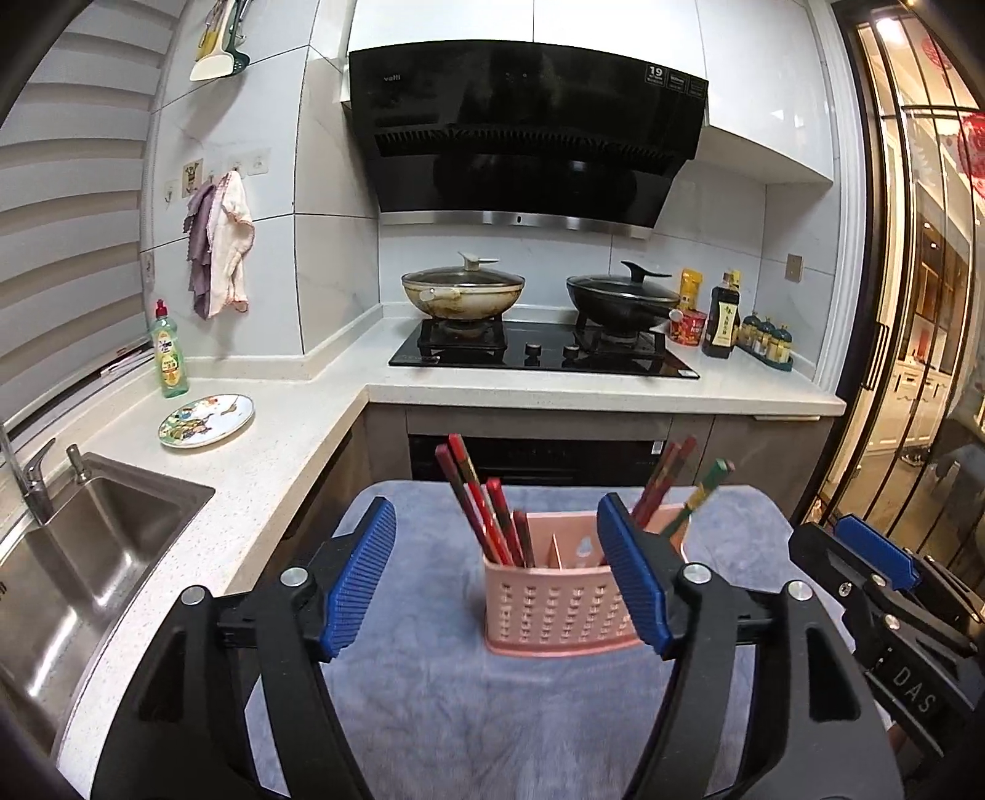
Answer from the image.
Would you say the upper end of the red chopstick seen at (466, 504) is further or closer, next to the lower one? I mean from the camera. Closer
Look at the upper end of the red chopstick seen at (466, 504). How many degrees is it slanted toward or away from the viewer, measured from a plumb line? Away by 2 degrees
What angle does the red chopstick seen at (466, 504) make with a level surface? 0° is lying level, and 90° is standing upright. 72 degrees
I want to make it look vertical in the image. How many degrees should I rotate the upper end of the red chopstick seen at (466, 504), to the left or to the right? Turn it right by 25 degrees
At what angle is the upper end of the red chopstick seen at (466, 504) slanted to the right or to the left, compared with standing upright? Left by 18 degrees
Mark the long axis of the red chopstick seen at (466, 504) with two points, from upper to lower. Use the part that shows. (439, 445) and (494, 562)
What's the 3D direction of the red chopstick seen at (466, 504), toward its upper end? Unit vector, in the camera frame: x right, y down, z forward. [-0.30, -0.87, -0.40]
